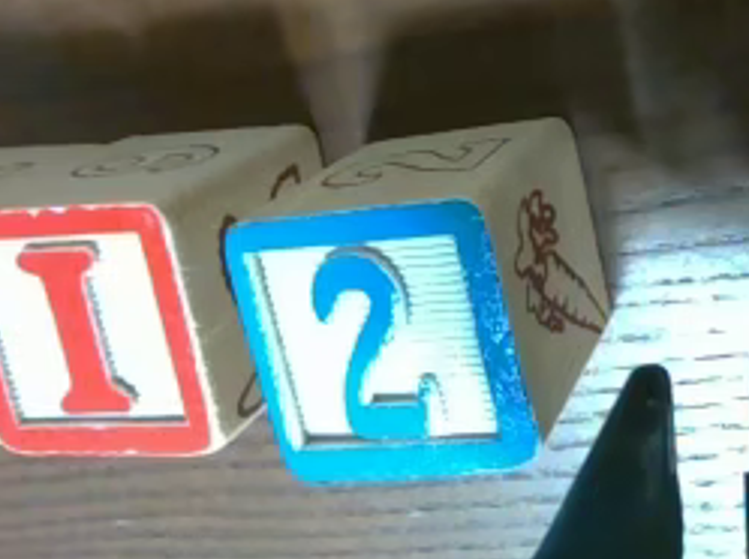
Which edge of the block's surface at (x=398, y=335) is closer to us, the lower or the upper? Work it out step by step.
Normal (right, down, forward): (-0.43, 0.38, -0.82)
Result: upper
